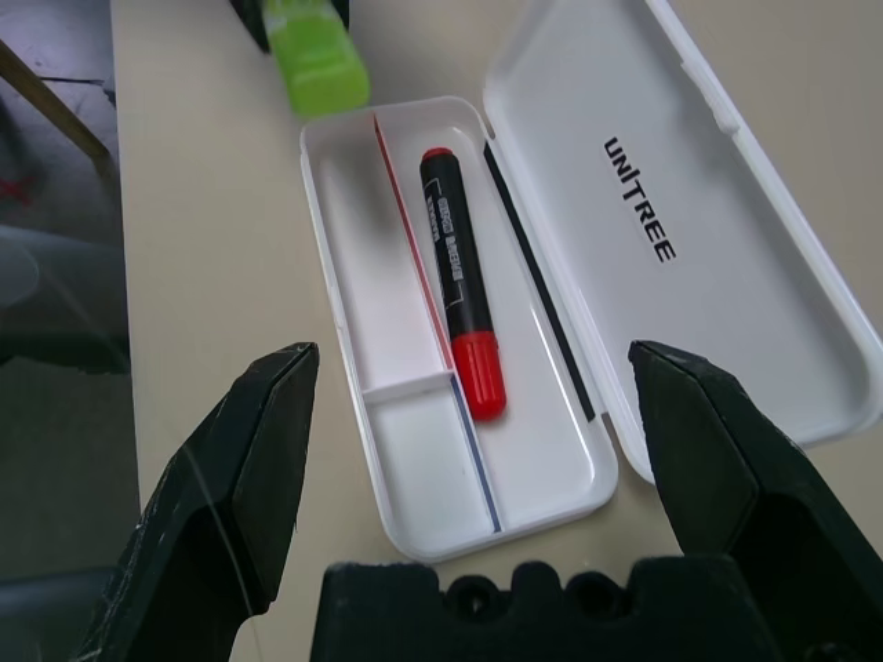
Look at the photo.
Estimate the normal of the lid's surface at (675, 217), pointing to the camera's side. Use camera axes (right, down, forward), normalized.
[-0.88, 0.03, -0.48]
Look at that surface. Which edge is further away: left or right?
left
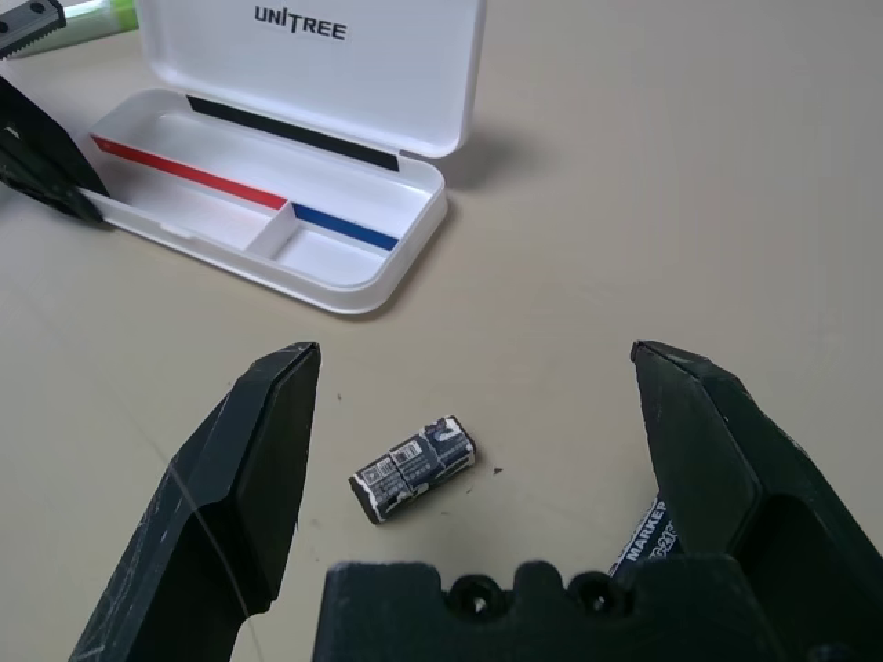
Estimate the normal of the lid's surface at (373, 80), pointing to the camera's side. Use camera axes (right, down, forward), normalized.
[-0.43, 0.50, -0.75]
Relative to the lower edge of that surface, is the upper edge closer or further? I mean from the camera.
closer
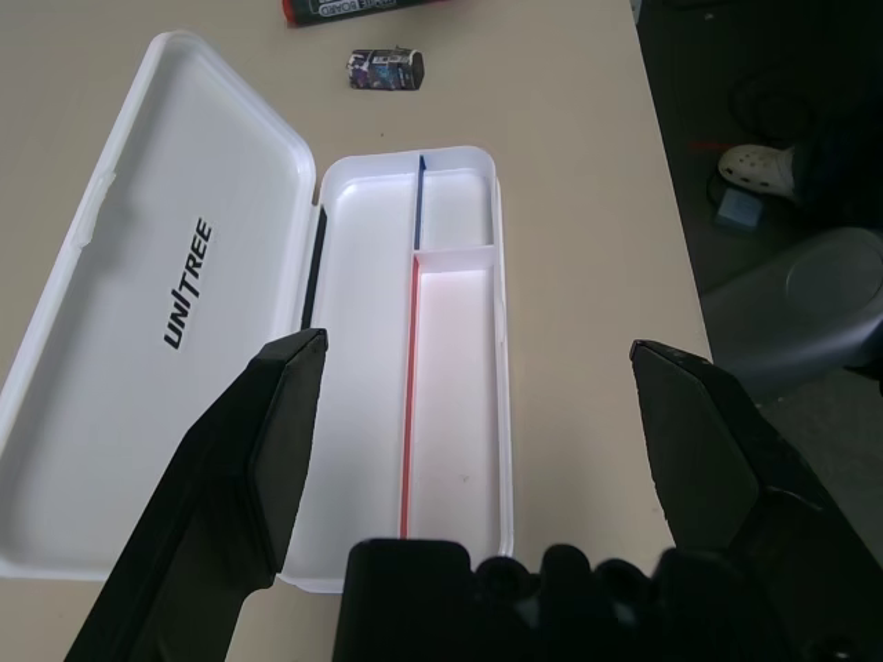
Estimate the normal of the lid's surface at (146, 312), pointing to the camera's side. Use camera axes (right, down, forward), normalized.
[0.88, -0.20, -0.44]
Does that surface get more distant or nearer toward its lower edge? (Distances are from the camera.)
nearer
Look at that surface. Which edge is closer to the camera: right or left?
left
